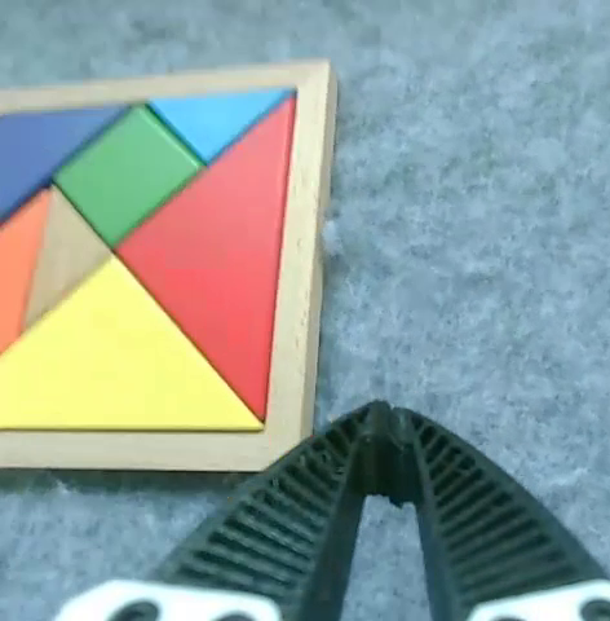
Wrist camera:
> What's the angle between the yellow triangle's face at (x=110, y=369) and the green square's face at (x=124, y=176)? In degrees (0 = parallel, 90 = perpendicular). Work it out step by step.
Normal (right, down, forward): [-0.34, -0.27, -0.90]
Other normal: [-0.33, -0.30, -0.89]
Result: 2°
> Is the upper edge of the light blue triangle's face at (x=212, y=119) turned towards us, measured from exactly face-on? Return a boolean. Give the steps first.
Normal (right, down, forward): [-0.33, -0.32, -0.89]
Result: False
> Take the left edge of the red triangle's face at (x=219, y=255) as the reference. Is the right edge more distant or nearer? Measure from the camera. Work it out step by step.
Normal (right, down, forward): [-0.31, -0.28, -0.91]
Result: Nearer
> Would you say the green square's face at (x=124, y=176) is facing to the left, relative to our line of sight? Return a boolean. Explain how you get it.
Normal (right, down, forward): [-0.33, -0.30, -0.89]
Result: True
